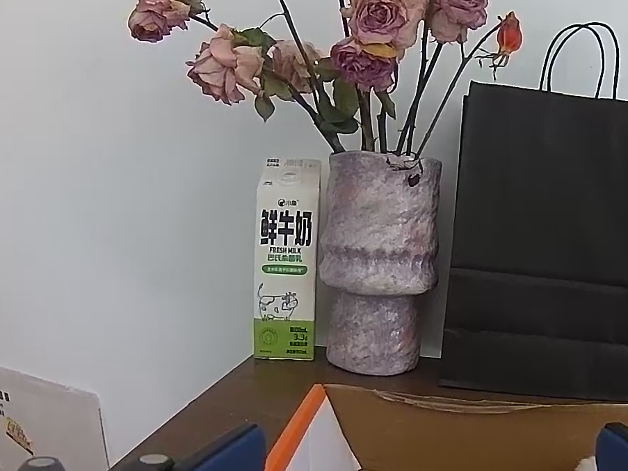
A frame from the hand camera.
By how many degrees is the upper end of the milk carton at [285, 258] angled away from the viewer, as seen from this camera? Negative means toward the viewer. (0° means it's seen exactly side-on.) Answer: -6
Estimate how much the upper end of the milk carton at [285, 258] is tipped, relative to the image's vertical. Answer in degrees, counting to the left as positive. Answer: -1
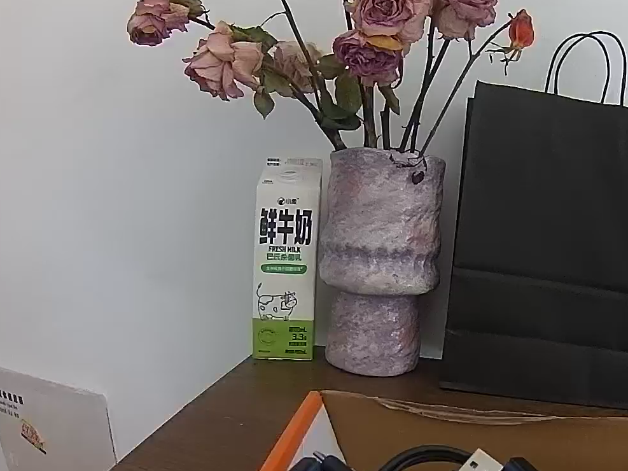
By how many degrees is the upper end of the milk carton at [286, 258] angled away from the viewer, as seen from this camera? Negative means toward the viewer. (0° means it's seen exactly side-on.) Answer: -6
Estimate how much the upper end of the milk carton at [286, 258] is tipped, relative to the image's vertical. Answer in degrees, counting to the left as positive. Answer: -2
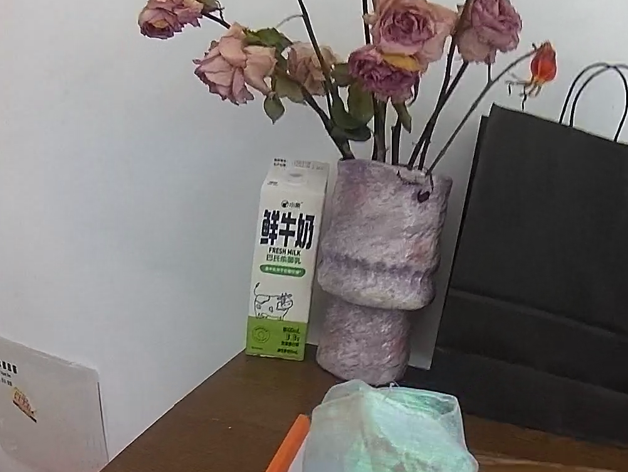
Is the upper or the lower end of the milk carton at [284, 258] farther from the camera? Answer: Lower
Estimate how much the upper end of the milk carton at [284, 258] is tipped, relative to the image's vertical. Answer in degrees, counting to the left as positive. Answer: -6
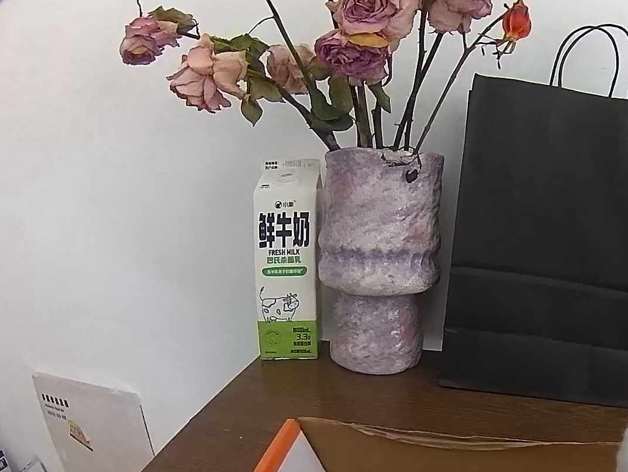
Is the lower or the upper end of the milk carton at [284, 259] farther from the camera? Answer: Lower
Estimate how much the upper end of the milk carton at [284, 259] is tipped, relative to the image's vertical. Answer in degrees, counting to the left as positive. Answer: 1
